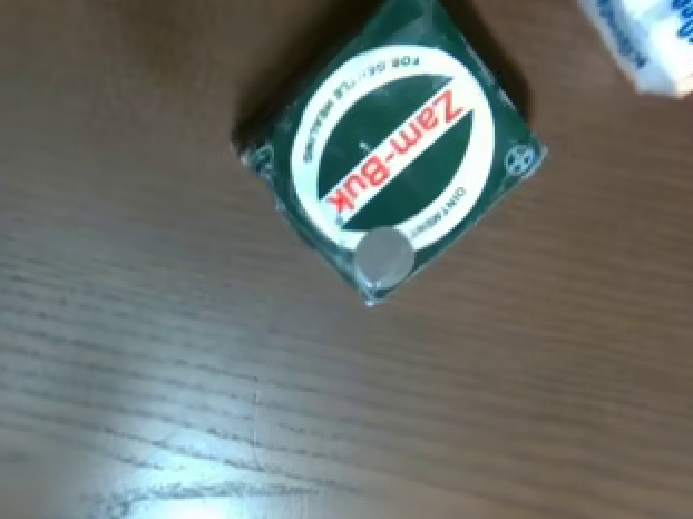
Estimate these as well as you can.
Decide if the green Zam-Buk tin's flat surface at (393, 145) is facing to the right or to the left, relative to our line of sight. to the right
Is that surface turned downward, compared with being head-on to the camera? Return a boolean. true
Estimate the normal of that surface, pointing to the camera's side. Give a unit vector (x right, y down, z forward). [0.16, 0.28, -0.95]
